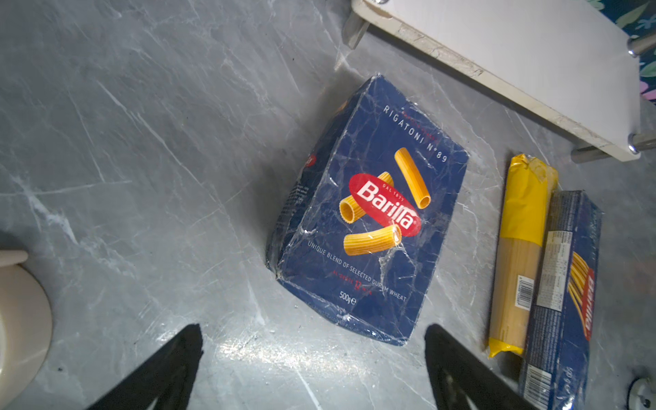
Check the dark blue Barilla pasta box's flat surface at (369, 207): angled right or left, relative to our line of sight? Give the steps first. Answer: Normal (right, down, forward): [0.37, -0.06, -0.93]
Result: right
